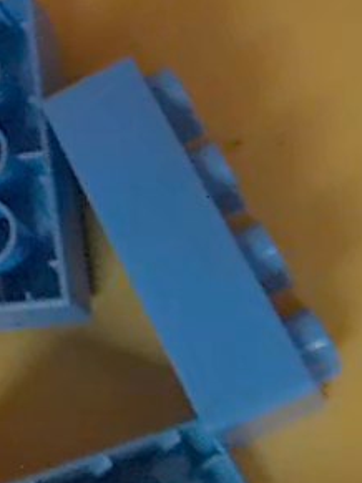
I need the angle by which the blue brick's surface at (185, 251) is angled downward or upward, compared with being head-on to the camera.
12 deg up.
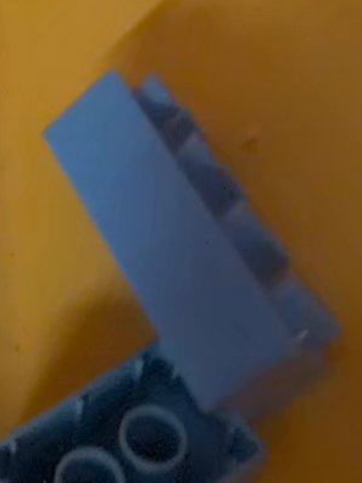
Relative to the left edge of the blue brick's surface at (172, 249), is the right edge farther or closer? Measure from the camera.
Closer.
